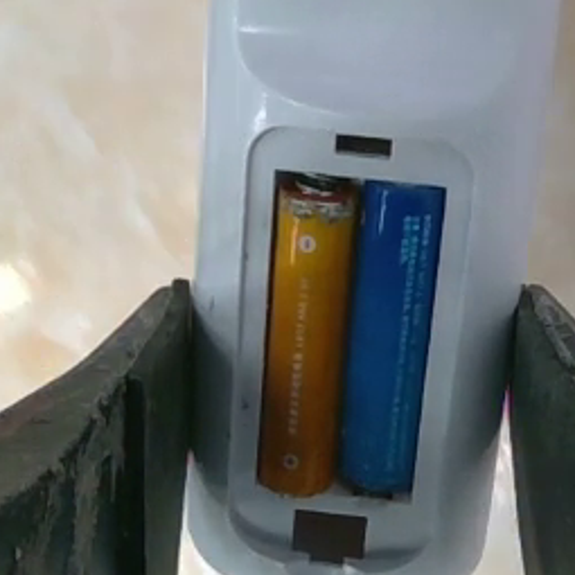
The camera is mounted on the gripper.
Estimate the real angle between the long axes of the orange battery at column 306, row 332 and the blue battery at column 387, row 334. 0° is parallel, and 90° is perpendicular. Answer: 2°
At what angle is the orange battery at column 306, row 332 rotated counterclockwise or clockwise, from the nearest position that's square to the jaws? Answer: 5° clockwise
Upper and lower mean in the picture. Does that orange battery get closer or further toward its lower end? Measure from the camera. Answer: Further
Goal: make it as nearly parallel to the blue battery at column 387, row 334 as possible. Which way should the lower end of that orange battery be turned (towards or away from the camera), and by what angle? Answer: 0°
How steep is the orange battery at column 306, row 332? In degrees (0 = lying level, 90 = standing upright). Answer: 5°
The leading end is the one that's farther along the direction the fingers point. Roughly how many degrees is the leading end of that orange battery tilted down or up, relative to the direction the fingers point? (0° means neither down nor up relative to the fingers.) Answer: 54° up
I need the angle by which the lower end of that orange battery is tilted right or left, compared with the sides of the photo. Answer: 3° left
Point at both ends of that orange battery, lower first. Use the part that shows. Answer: column 296, row 495 and column 315, row 176
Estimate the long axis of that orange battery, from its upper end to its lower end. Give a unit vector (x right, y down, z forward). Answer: x=-0.04, y=0.93, z=0.35
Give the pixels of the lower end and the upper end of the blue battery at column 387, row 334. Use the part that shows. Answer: column 368, row 491 and column 406, row 183
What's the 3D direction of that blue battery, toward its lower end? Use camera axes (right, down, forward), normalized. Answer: x=-0.08, y=0.93, z=0.36
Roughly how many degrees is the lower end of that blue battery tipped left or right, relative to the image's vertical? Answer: 7° left
